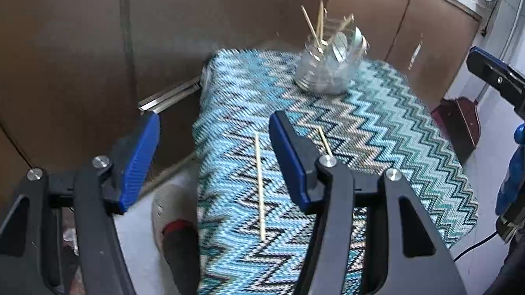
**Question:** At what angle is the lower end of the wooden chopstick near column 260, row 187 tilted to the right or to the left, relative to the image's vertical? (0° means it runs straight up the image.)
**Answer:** 3 deg right

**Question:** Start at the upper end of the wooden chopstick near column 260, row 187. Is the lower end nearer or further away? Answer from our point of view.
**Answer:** nearer

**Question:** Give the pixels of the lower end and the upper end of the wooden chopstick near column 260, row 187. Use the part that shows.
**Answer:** column 262, row 241 and column 256, row 132

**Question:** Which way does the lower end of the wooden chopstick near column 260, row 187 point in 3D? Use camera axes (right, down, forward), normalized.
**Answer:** [0.09, 0.82, -0.57]

